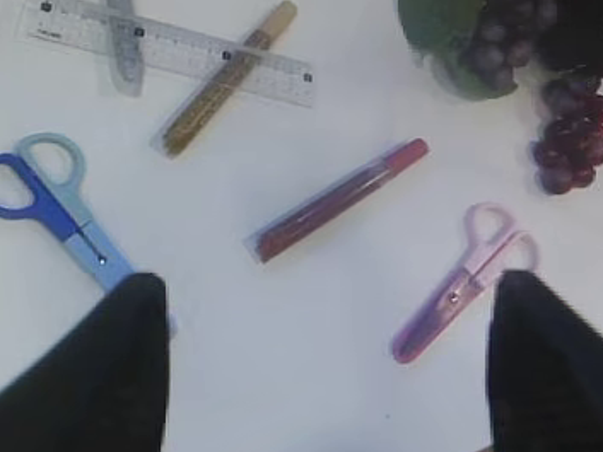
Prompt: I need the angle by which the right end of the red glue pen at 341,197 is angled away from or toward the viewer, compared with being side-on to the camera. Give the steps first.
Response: Ends: right 425,143; left 256,252
Axis, left to right (right, down, forward): x=0.75, y=-0.48, z=0.46
Result: 31° away from the viewer

